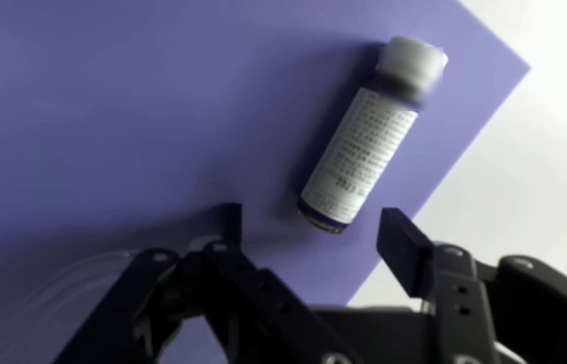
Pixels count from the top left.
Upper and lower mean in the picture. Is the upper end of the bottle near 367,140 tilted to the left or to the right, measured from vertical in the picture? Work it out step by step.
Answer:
Ends: upper 424,41; lower 317,226
Result: to the right
